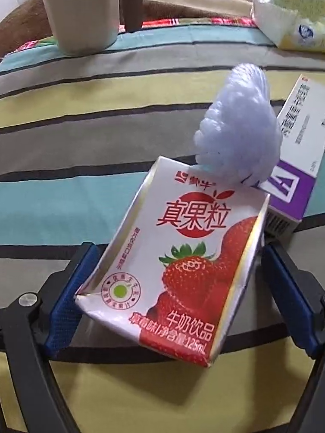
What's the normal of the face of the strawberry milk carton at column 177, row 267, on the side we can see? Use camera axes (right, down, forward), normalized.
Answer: [-0.11, -0.45, -0.89]
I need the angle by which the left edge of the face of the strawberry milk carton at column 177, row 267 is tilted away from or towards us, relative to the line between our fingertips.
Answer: 4 degrees away
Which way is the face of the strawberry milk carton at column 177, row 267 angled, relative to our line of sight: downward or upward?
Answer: up
